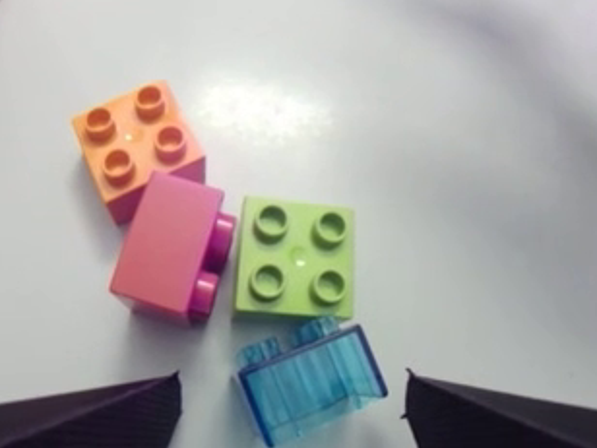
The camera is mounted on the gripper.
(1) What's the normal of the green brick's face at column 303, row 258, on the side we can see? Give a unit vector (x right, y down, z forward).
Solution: [0.17, -0.29, -0.94]
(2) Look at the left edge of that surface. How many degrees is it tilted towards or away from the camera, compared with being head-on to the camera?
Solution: Towards by 11 degrees
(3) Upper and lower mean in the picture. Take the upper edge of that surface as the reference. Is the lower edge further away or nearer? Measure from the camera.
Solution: Nearer
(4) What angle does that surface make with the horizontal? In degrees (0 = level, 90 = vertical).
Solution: 3 degrees
